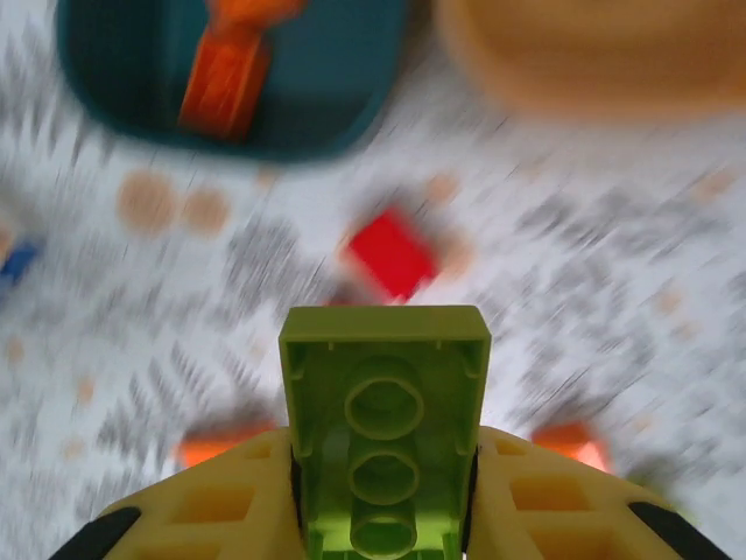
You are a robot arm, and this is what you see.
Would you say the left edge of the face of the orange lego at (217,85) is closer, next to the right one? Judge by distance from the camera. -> No
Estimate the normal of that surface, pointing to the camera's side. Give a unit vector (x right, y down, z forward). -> x=-0.09, y=0.11, z=-0.99
